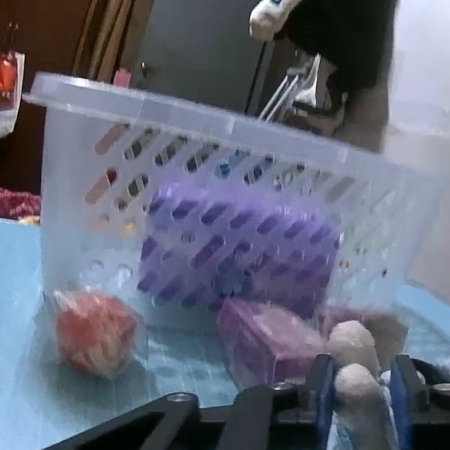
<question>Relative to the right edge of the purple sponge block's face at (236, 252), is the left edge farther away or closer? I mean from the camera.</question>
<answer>closer</answer>
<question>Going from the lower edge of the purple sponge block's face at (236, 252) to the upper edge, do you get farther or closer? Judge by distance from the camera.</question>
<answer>closer</answer>
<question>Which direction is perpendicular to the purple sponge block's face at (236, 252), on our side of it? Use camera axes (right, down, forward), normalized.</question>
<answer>x=0.13, y=0.35, z=-0.93</answer>
